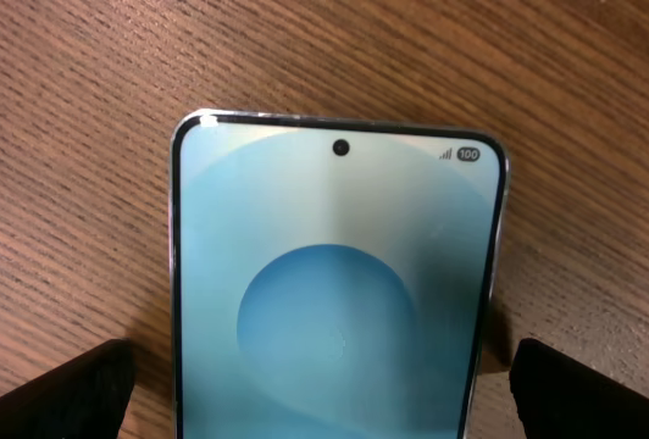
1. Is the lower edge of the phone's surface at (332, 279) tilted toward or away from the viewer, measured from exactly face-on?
away from the viewer
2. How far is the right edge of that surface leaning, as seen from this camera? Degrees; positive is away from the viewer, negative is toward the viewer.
3
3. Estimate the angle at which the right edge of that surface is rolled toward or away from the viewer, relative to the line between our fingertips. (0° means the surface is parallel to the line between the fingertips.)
2° away from the viewer
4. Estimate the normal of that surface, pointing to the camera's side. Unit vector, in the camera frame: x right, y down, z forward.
x=0.03, y=0.20, z=-0.98
